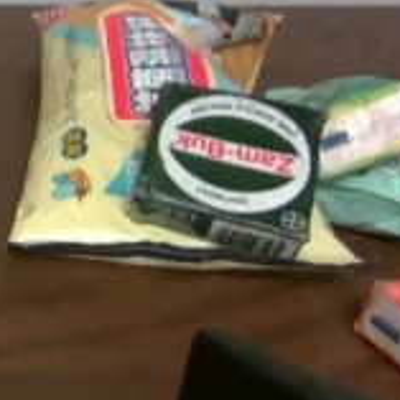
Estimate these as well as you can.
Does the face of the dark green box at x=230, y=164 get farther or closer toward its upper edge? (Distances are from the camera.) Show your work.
Normal (right, down, forward): [0.19, -0.44, -0.88]
Result: farther
